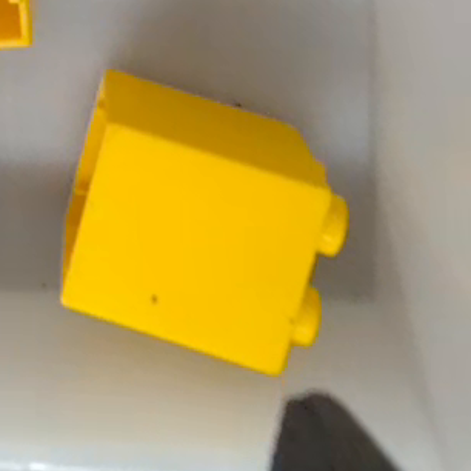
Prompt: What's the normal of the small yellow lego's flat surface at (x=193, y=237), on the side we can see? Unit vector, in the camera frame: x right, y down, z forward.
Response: x=0.11, y=0.40, z=-0.91

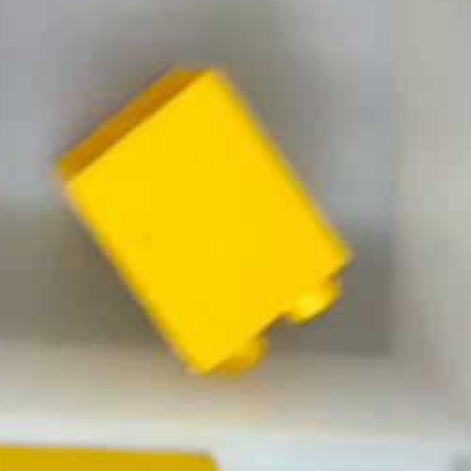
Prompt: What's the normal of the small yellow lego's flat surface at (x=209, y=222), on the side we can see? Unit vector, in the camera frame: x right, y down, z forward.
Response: x=0.22, y=0.14, z=-0.97

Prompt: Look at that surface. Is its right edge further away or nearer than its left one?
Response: further away

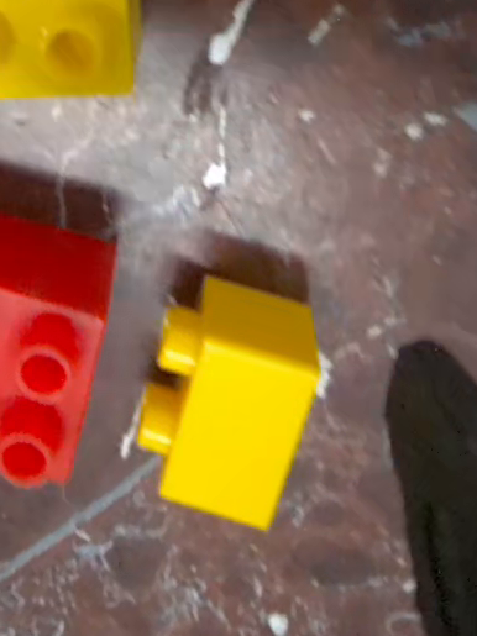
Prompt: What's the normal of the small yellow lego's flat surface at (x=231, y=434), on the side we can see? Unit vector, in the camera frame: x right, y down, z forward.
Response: x=0.00, y=0.62, z=-0.79

